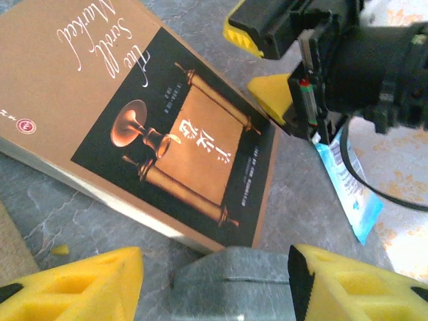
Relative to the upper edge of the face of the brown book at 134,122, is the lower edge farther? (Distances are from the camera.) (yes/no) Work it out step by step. Normal (right, down, forward): [0.63, -0.26, -0.73]
Result: No
